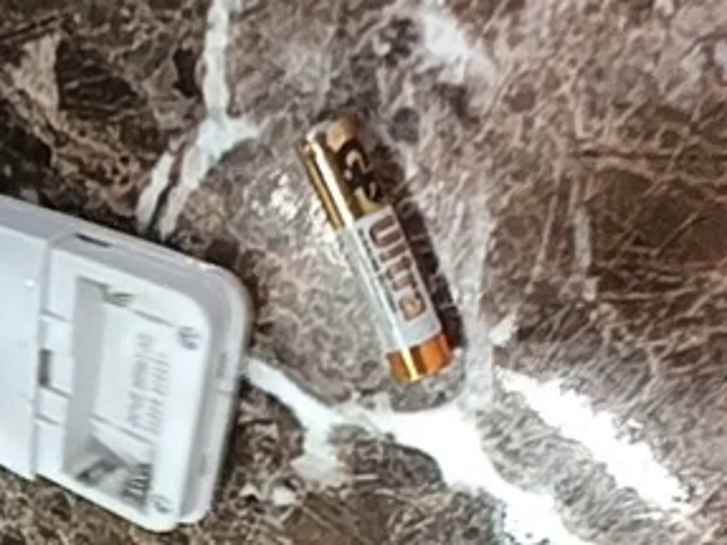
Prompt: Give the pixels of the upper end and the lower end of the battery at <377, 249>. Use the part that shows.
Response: <320, 125> and <429, 376>

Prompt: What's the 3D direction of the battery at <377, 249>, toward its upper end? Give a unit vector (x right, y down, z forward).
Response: [-0.39, -0.91, -0.15]

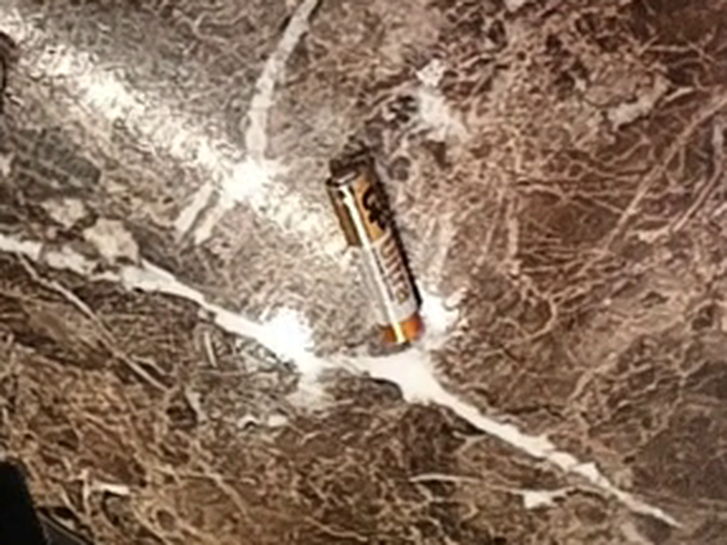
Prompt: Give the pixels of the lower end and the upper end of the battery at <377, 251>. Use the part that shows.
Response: <409, 344> and <343, 158>

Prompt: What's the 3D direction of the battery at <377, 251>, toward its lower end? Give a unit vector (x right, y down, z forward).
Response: [0.33, 0.84, 0.43]

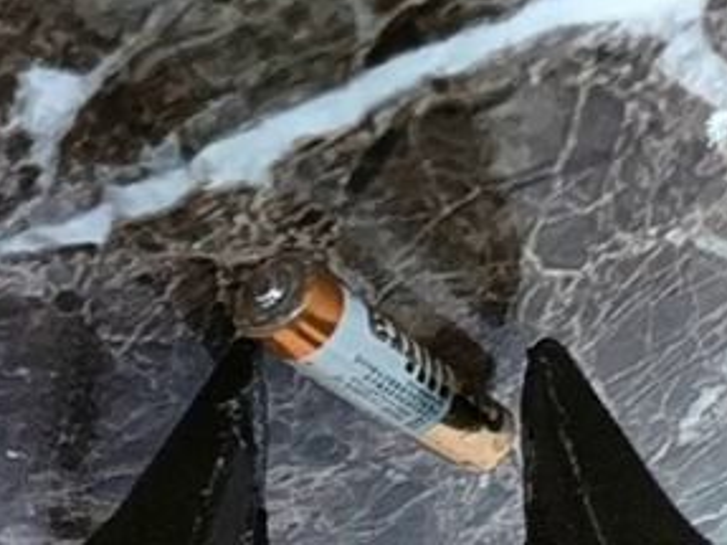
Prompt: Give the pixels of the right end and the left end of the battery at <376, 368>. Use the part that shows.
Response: <507, 455> and <250, 275>

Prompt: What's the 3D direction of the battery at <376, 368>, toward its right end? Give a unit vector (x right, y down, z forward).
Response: [0.59, 0.50, 0.63]

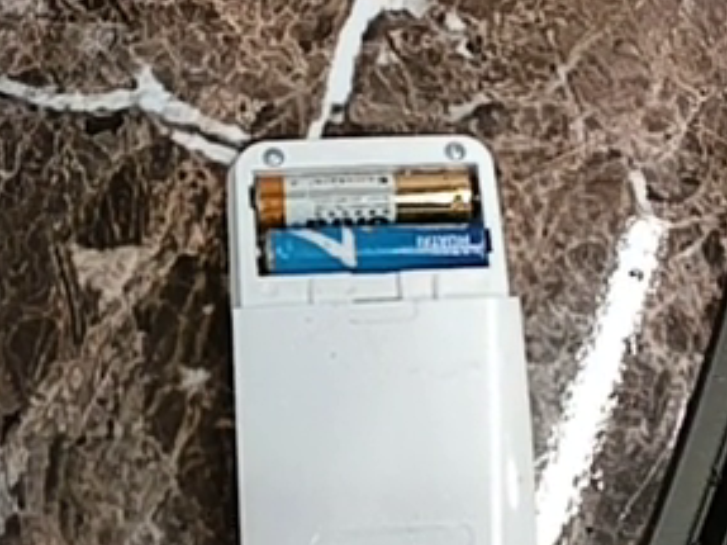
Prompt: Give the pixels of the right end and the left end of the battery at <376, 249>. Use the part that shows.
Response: <488, 245> and <264, 254>

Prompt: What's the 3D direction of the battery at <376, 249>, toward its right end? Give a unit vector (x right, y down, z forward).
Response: [0.99, -0.04, 0.10]

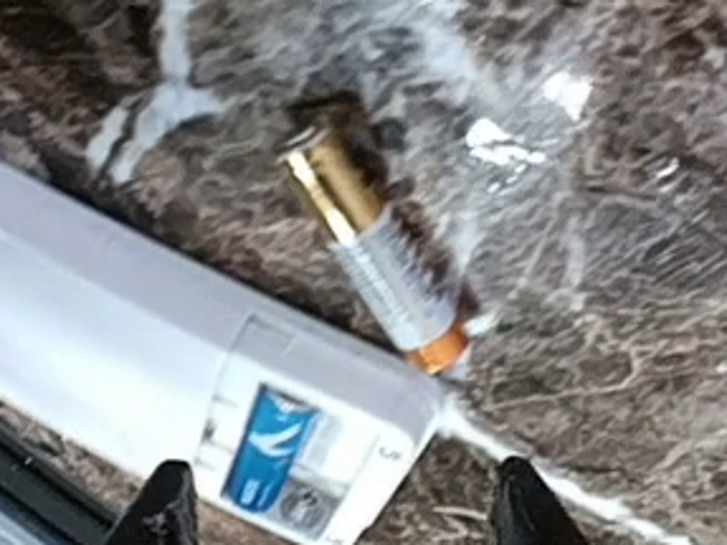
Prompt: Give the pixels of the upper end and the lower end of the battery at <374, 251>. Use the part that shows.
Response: <297, 136> and <453, 364>

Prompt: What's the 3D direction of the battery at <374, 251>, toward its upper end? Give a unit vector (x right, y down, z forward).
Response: [-0.51, -0.74, -0.44]

